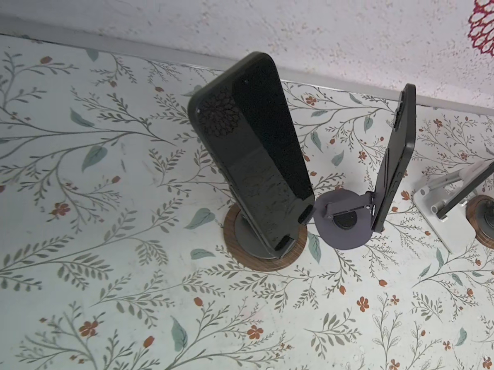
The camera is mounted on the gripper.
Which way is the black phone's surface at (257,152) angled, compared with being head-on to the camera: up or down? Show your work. Normal (right, down, forward): x=0.67, y=0.30, z=-0.68
Result: Down.
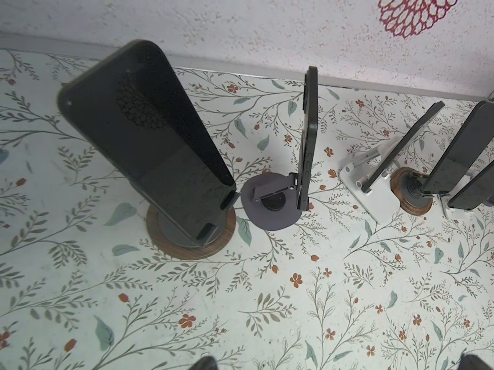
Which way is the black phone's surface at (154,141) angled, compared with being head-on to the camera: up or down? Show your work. Normal (right, down, forward): x=0.79, y=0.26, z=-0.56
Result: Down.
